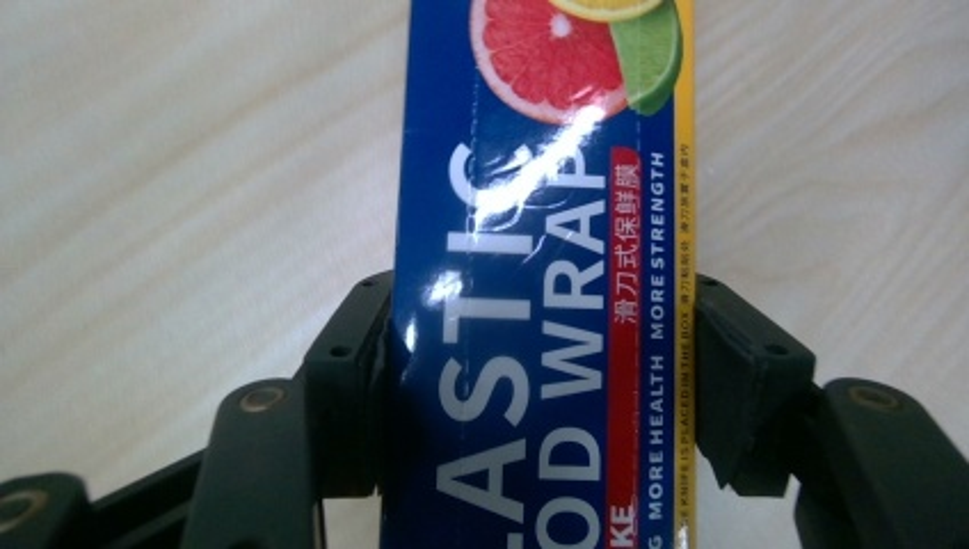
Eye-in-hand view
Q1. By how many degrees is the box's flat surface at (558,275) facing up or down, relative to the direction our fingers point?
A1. Up by 25 degrees

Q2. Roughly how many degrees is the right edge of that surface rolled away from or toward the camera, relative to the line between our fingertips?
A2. Away from the camera by 2 degrees

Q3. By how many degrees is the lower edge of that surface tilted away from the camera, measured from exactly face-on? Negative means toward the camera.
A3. -8

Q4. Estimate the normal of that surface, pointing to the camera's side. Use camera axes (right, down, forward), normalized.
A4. (0.04, -0.14, -0.99)

